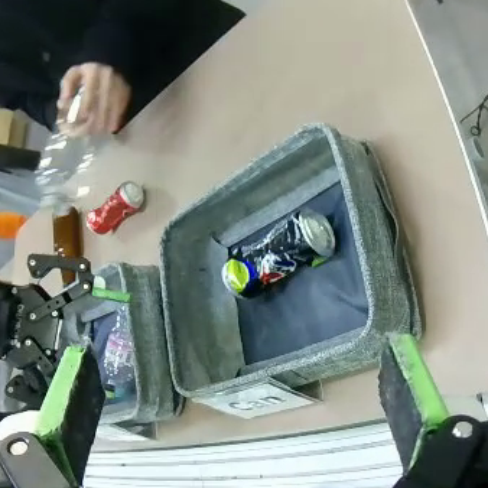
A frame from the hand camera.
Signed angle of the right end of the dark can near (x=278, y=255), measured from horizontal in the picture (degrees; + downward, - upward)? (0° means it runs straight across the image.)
-30
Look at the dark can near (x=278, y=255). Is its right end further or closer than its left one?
Closer
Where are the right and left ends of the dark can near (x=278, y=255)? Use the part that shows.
(x=330, y=224) and (x=225, y=285)
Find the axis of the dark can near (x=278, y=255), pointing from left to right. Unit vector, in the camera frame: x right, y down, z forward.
(0.71, -0.44, -0.55)
